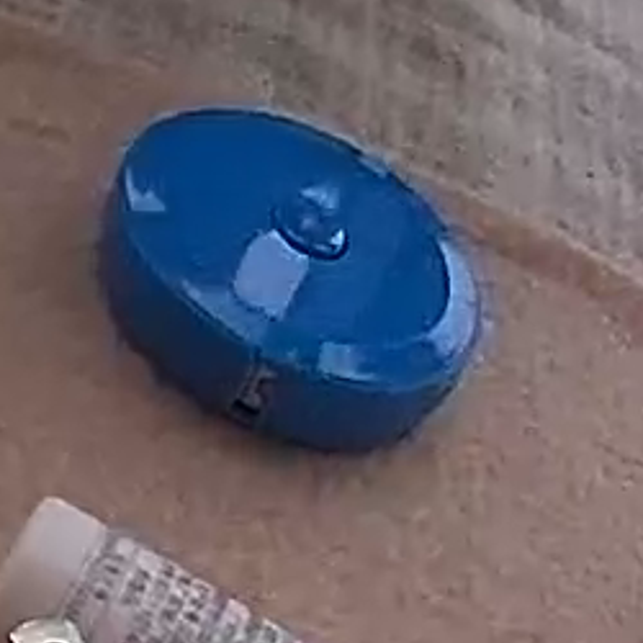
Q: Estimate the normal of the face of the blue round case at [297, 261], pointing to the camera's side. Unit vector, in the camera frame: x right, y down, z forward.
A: x=0.35, y=-0.67, z=-0.66
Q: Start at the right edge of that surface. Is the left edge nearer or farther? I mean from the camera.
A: nearer
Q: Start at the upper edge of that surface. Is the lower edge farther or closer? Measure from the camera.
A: closer
